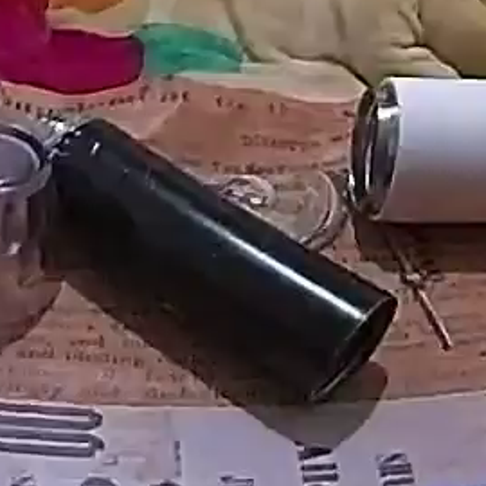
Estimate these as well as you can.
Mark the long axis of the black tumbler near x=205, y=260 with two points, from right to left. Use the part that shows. x=359, y=369 and x=54, y=143
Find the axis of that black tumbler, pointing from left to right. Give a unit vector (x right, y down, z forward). [0.74, 0.57, -0.35]
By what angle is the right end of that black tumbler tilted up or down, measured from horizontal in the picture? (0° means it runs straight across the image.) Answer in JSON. {"direction": "down", "degrees": 37}
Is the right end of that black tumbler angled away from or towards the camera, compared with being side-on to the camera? Towards
